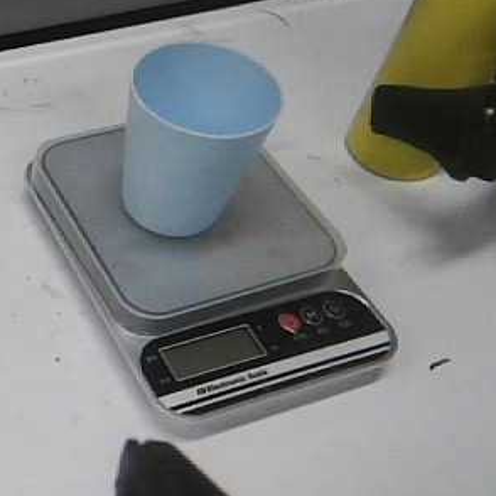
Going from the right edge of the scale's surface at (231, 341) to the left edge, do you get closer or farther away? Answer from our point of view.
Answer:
closer
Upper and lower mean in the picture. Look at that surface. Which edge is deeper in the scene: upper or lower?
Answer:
upper
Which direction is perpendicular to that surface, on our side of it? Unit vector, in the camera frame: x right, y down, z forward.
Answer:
(0.34, -0.59, -0.73)
